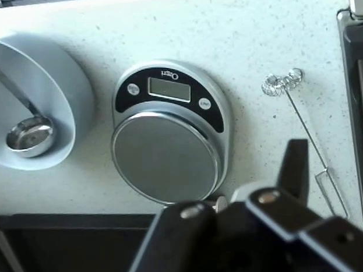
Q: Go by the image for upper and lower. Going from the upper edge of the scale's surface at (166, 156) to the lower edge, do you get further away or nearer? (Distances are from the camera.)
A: Further away.
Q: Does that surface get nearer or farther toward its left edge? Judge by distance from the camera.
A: Farther.
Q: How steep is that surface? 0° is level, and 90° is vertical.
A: 5 degrees.
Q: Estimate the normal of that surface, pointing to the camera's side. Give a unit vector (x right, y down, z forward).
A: [-0.39, 0.50, -0.77]
